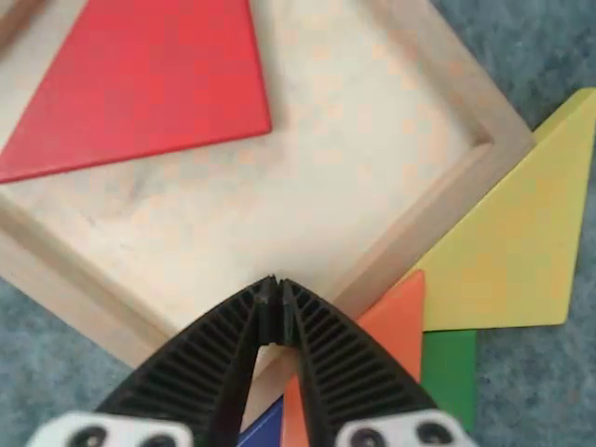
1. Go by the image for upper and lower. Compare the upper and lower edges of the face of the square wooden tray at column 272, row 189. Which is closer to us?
the upper edge
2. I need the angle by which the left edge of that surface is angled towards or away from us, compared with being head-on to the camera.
towards us by 3°
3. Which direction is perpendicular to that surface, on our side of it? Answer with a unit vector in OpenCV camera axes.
(0.11, 0.23, -0.97)
